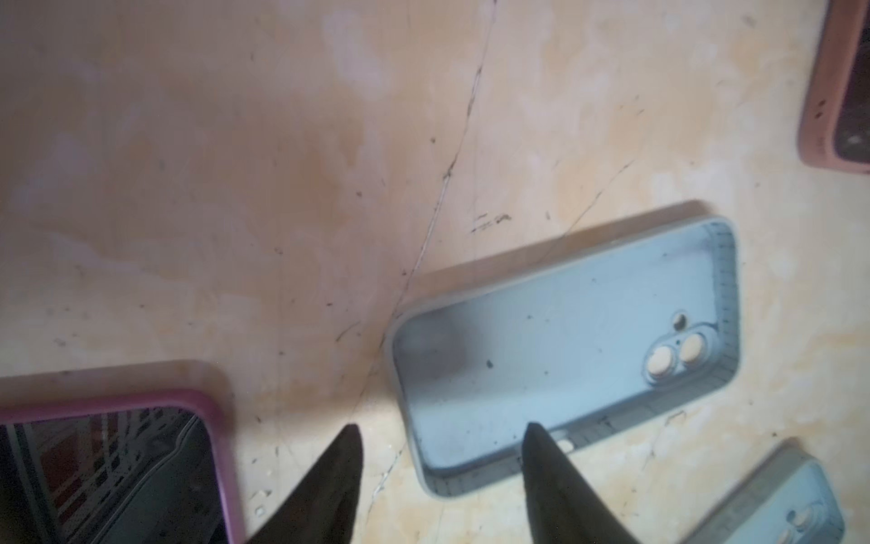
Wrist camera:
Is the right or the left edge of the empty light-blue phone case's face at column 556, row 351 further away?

The right edge

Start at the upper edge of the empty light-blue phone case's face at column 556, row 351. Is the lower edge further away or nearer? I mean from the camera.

Further away

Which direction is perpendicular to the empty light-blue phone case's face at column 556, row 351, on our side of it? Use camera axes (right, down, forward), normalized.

x=0.18, y=0.17, z=-0.97

